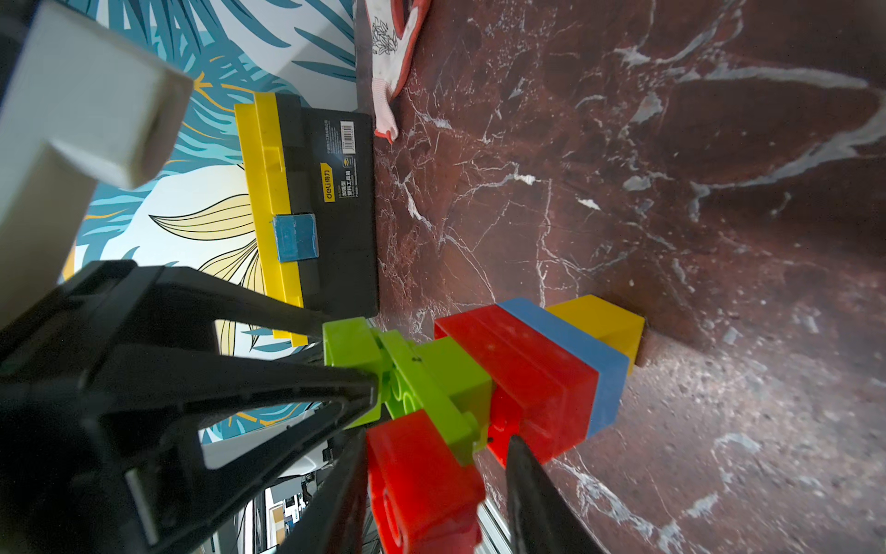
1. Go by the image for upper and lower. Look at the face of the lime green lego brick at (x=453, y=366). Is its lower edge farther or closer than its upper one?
Closer
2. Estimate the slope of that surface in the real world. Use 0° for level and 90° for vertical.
89 deg
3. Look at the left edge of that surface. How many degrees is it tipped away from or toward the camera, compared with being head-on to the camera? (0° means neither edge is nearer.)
3 deg toward the camera
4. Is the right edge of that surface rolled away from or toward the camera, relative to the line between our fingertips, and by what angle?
0 deg
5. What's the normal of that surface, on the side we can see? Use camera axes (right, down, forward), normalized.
x=0.02, y=-0.92, z=-0.39
